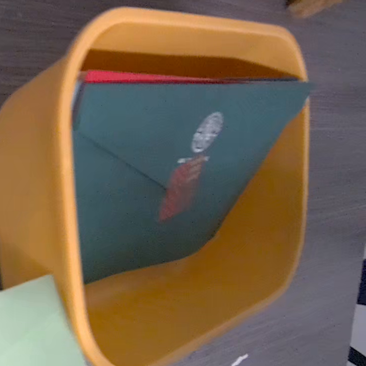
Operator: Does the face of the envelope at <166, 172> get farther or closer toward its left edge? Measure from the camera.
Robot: Closer
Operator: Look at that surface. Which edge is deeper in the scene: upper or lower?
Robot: The lower edge
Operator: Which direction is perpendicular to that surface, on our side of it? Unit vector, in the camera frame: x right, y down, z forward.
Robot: [0.82, 0.35, -0.44]
